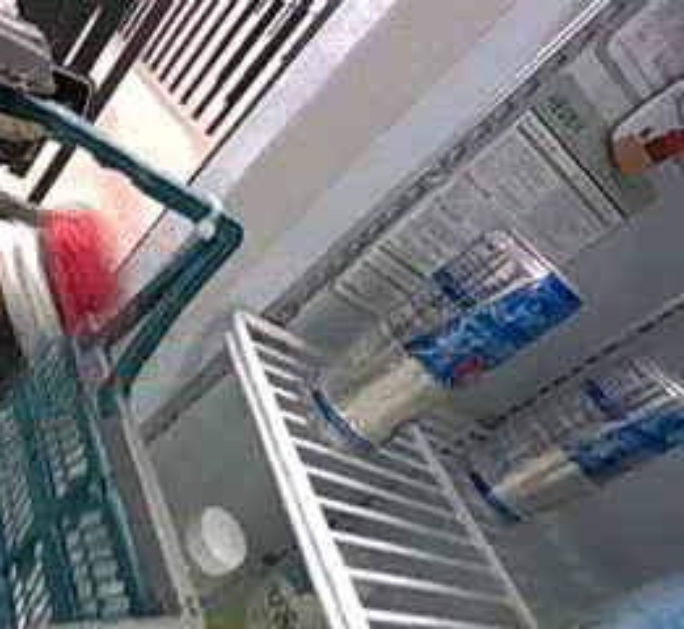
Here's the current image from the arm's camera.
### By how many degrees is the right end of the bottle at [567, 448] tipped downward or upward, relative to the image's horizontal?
32 deg up

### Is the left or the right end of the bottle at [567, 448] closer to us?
right

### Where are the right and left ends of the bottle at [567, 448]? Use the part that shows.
[679, 380] and [472, 507]

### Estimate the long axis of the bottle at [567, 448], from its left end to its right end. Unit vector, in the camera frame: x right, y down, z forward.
(0.68, -0.68, -0.27)

